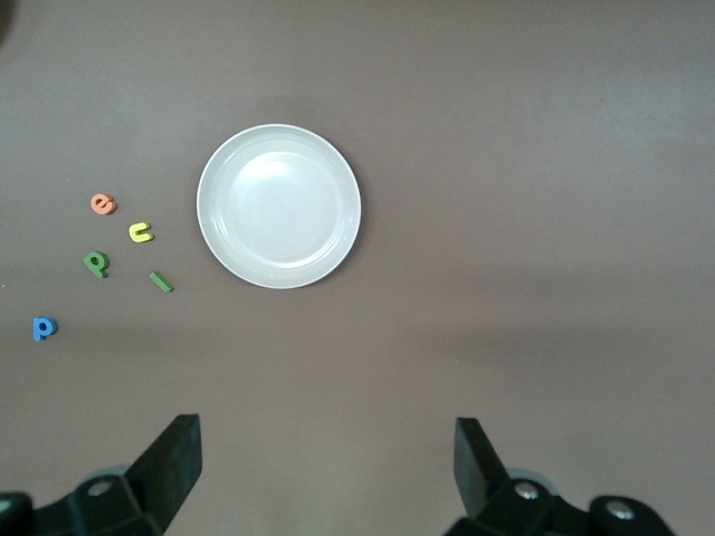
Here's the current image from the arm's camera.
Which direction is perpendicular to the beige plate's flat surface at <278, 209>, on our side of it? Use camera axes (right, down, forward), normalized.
x=-0.02, y=0.21, z=-0.98
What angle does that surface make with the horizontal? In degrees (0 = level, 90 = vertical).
1 deg
